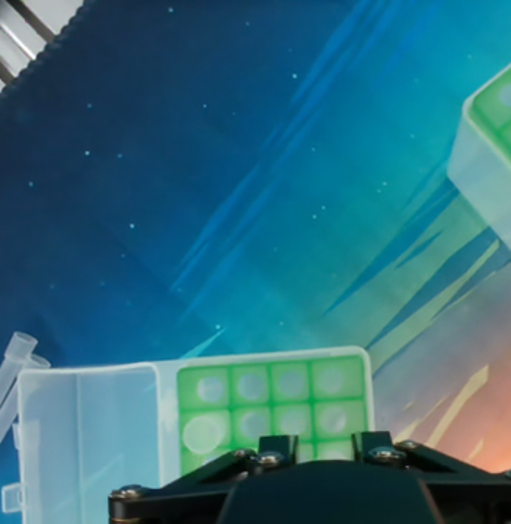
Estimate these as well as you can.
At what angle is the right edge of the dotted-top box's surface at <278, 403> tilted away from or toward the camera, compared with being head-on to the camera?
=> Toward by 7 degrees
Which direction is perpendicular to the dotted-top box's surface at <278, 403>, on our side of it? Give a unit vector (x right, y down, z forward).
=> [-0.15, -0.13, -0.98]
